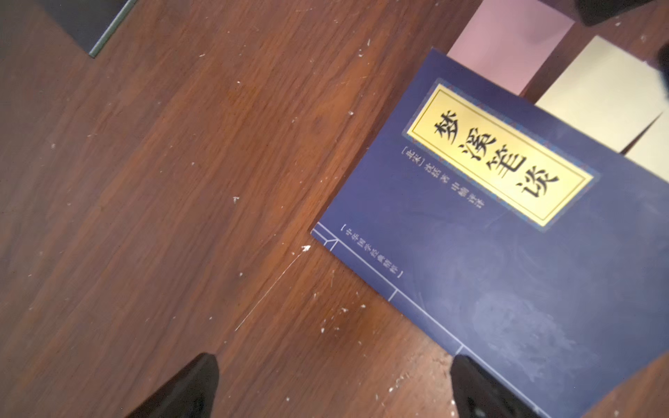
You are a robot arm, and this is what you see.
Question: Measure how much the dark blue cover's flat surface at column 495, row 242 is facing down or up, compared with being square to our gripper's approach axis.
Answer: 27° up

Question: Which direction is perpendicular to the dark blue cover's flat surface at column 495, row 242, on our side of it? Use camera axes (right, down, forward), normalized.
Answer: x=-0.23, y=-0.05, z=-0.97

